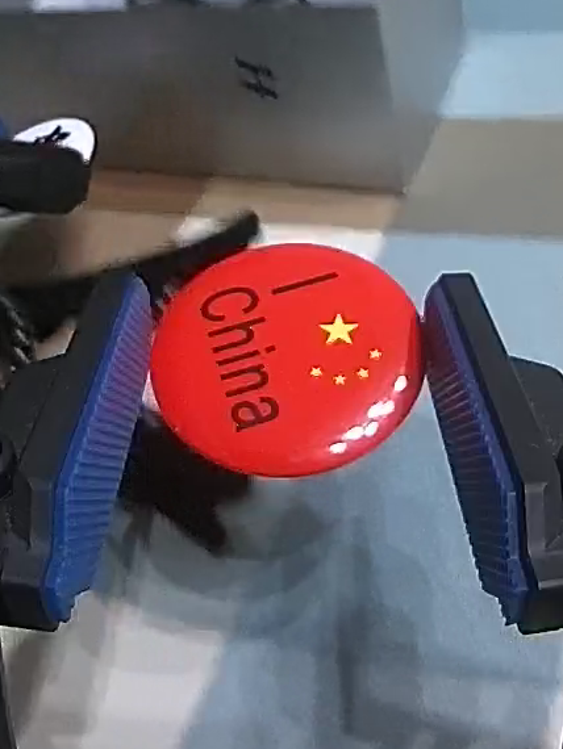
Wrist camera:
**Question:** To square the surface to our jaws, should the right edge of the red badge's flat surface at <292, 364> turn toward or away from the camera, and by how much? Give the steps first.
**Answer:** Normal (right, down, forward): (-0.05, -0.53, -0.85)
Line between the fingertips: (1.00, 0.00, -0.01)
Result: turn it 3 degrees away from the camera

